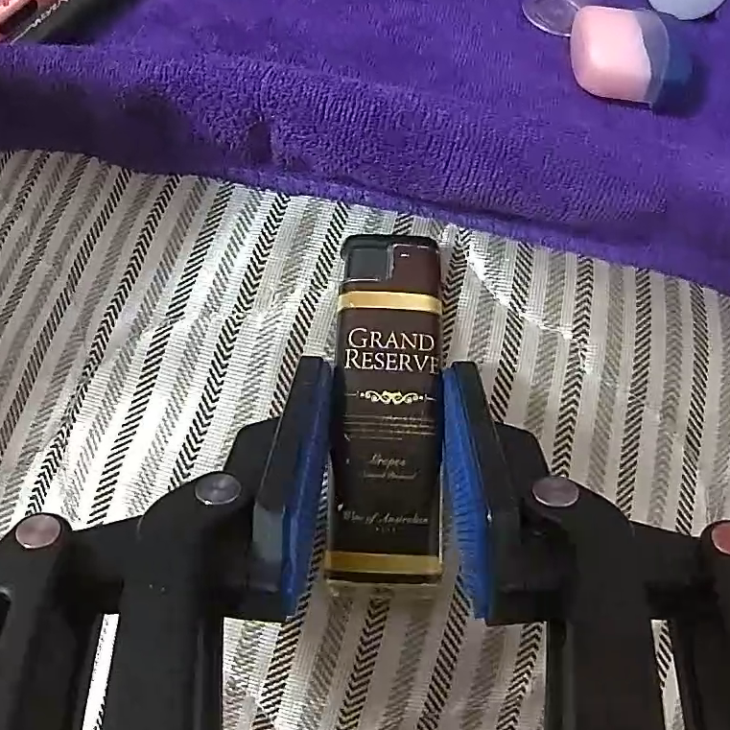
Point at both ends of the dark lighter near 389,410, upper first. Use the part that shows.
391,234 and 386,584
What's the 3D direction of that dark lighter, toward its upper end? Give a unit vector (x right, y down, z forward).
[0.03, -0.96, 0.29]
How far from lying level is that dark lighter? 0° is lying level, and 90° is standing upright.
0 deg
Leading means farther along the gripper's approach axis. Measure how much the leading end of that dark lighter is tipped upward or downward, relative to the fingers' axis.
up by 45 deg
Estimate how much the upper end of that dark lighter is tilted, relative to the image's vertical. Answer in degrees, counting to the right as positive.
1
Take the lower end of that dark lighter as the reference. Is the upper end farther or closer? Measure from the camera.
farther
